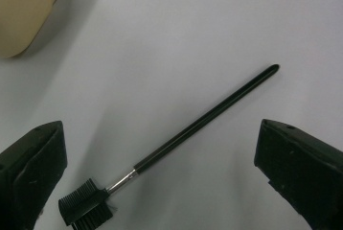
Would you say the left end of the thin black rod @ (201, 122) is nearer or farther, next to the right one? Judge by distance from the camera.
Nearer.
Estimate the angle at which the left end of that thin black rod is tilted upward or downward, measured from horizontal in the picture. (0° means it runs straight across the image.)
36° down.
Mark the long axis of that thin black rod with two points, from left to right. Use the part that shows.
(135, 170) and (278, 65)
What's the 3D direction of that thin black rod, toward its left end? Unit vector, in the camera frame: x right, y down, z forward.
[-0.79, 0.58, -0.19]
